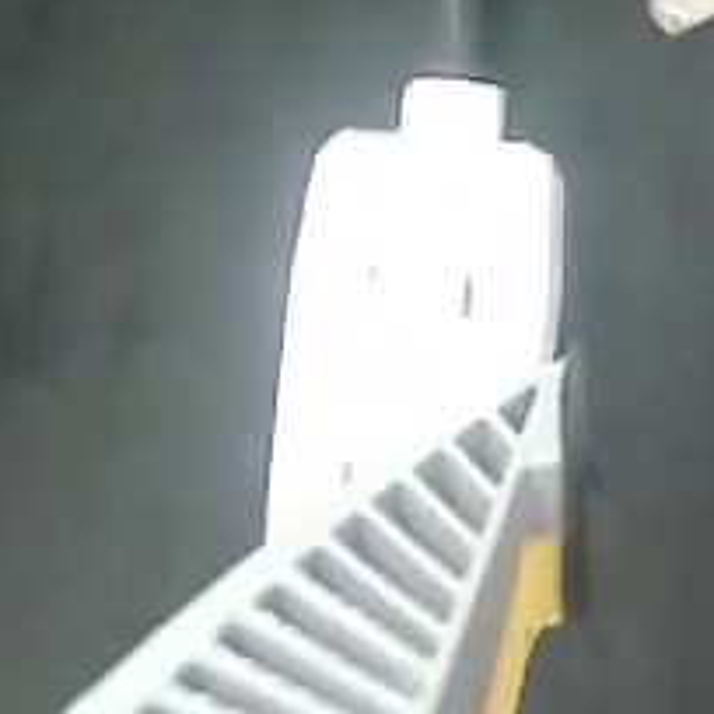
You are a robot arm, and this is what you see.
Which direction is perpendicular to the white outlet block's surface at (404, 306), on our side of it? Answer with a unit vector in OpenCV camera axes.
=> [-0.27, 0.02, -0.96]
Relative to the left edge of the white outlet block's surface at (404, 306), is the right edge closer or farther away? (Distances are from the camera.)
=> closer
